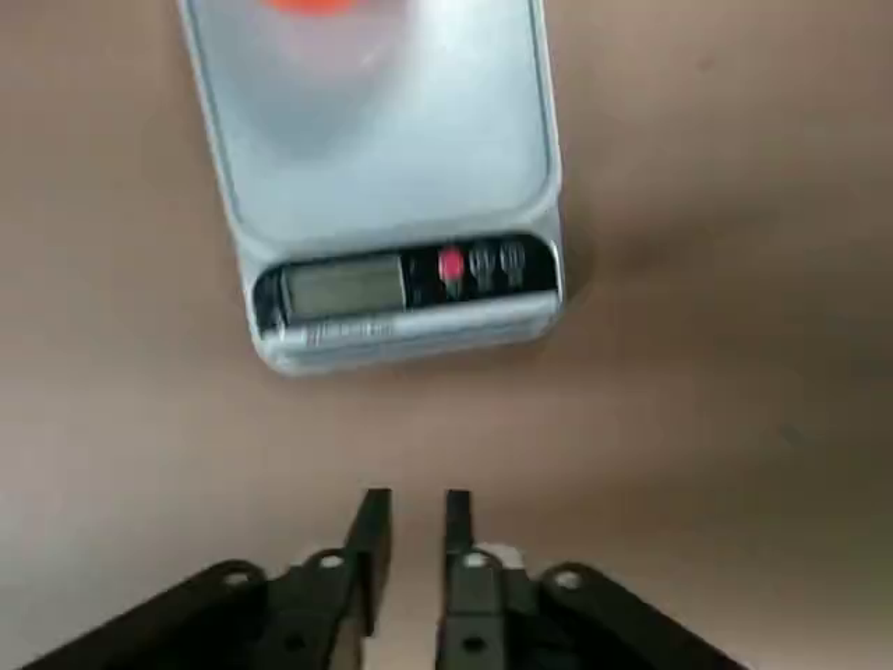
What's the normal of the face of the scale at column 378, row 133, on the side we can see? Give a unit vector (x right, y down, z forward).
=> x=0.09, y=0.16, z=-0.98
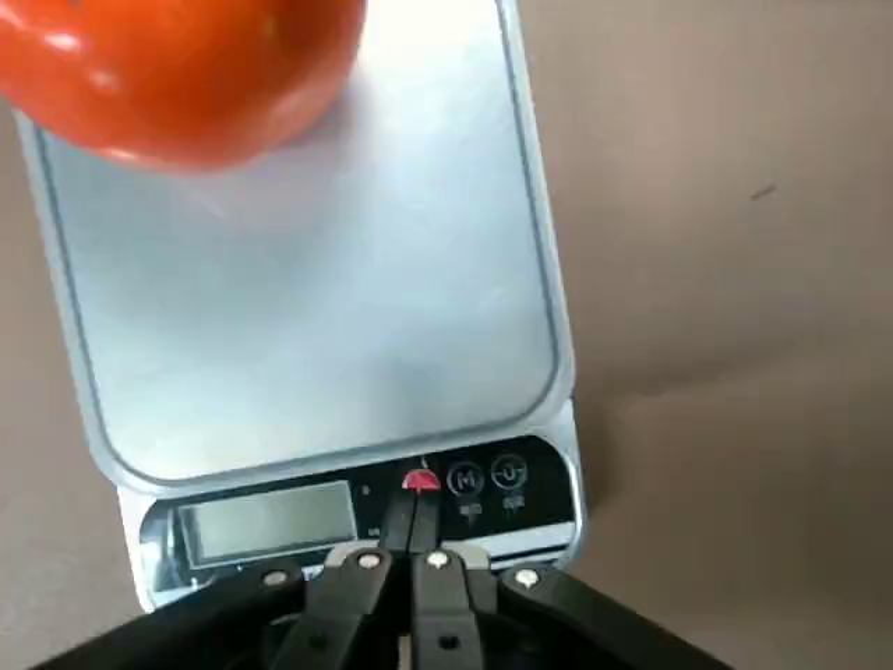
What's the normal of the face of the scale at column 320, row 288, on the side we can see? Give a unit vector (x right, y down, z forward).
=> x=0.06, y=0.03, z=-1.00
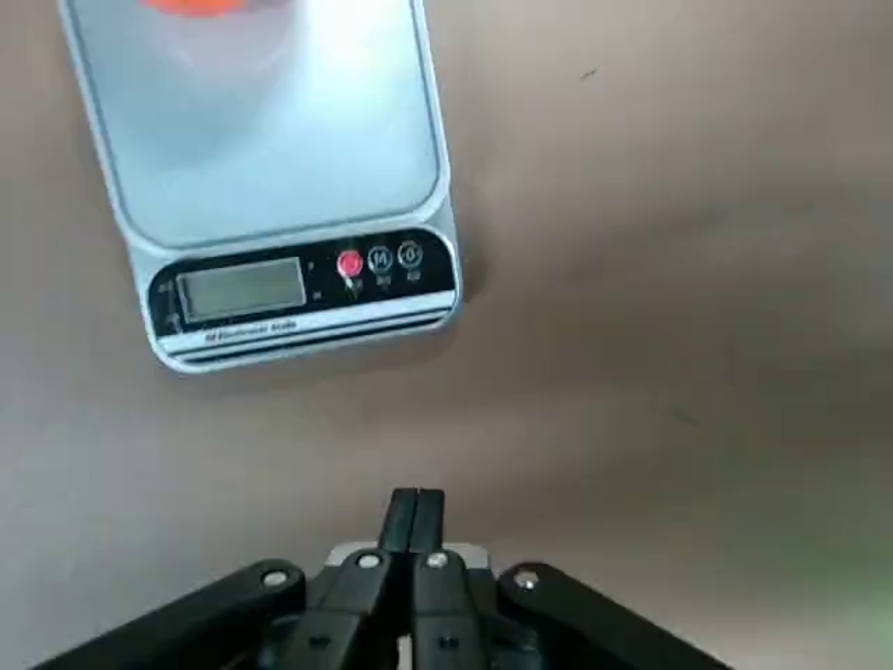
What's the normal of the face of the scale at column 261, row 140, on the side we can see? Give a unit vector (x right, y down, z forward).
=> x=0.18, y=0.11, z=-0.98
